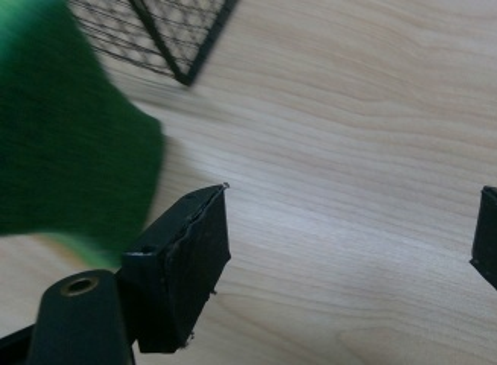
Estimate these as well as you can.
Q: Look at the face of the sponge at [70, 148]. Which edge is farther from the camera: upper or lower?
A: the lower edge
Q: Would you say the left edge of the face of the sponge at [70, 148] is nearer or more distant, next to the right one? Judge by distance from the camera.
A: nearer
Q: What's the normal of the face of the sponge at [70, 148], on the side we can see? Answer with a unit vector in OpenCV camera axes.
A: x=0.96, y=0.18, z=-0.19
